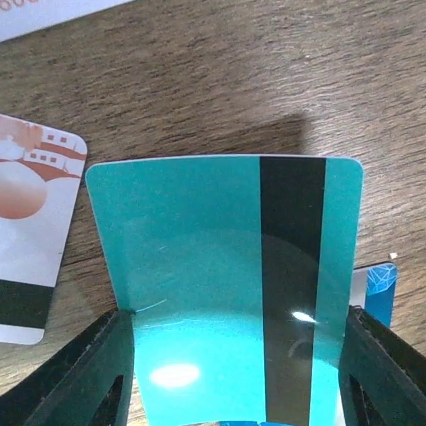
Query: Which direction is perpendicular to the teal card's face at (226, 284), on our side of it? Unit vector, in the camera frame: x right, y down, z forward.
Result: (-0.01, 0.51, -0.86)
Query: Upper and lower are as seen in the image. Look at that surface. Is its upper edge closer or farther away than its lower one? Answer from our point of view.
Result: closer
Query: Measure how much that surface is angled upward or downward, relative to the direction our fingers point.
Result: 2° down
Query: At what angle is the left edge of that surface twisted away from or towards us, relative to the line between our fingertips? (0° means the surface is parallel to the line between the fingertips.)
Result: 2° towards
